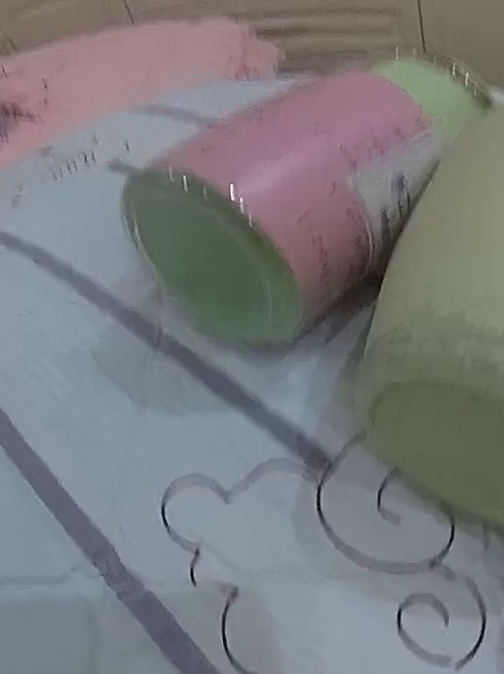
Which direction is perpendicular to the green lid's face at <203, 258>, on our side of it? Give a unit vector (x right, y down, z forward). x=-0.64, y=0.58, z=-0.50
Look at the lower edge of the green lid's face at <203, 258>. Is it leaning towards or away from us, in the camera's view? away
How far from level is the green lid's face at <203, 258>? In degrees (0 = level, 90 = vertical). 89°
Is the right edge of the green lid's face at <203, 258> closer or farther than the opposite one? closer
